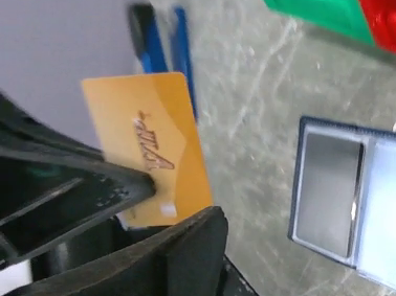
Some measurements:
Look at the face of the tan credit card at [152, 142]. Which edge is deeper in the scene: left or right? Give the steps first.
Normal (right, down, forward): (-0.34, 0.32, -0.88)
Result: Left.
